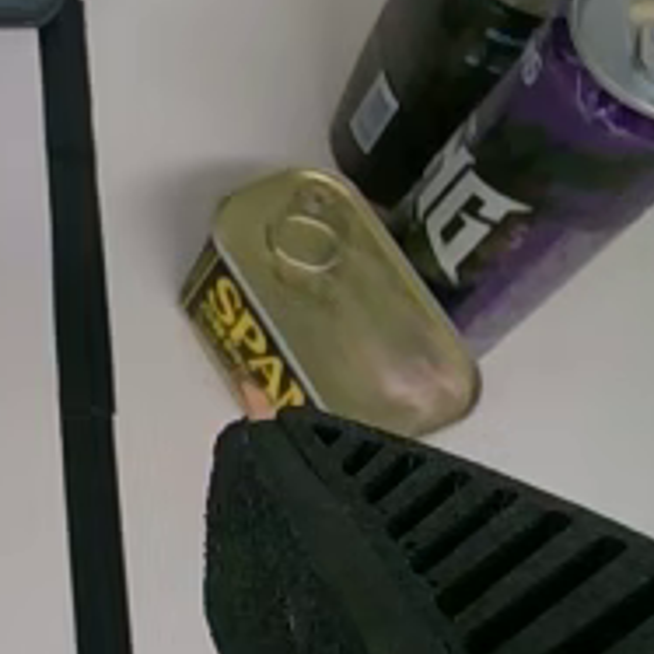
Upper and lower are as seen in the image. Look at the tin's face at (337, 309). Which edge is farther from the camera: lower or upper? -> Upper.
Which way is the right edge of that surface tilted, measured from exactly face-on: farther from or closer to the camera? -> Farther.
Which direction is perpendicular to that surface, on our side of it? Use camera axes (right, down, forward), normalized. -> (0.31, -0.44, -0.84)
